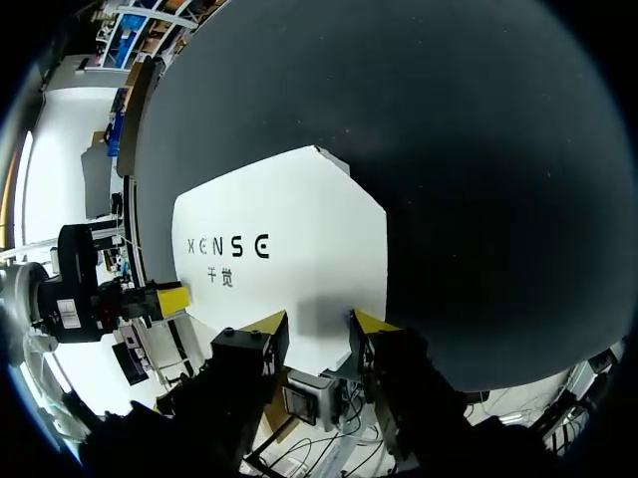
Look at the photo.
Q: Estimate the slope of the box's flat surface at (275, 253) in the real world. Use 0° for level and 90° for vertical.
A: 3°
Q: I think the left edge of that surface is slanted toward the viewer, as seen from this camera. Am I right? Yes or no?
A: no
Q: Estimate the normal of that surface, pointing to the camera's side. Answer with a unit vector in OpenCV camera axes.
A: x=-0.48, y=0.07, z=-0.88
